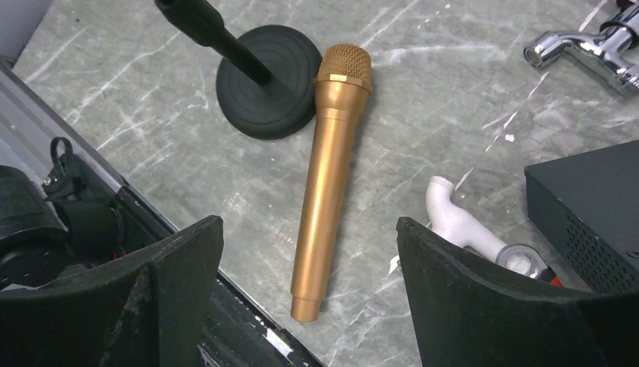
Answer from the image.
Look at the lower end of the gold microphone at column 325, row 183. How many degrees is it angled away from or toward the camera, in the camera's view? 3 deg away
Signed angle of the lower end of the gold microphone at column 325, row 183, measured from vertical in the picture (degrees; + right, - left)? -10
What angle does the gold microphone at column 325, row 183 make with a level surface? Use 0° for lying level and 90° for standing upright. 3 deg
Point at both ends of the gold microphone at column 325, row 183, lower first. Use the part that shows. column 300, row 321 and column 350, row 44
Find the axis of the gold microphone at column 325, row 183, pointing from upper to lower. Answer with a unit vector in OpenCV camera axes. (-0.18, 0.98, 0.05)
